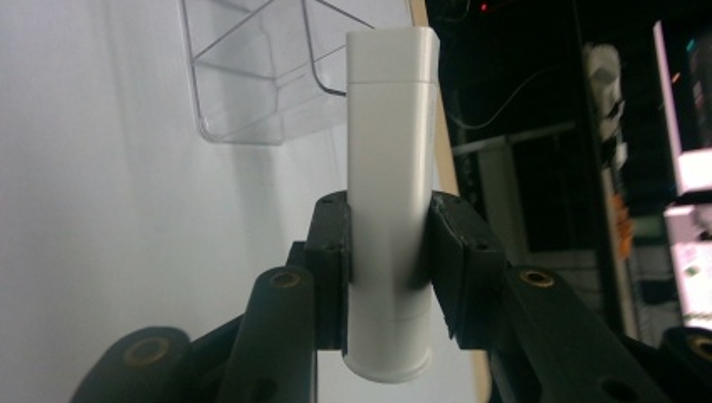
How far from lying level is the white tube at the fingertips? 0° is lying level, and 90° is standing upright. 17 deg
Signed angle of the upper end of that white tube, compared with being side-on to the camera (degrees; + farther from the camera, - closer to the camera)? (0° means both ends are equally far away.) -17
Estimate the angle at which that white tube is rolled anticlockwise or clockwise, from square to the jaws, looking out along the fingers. 0 deg
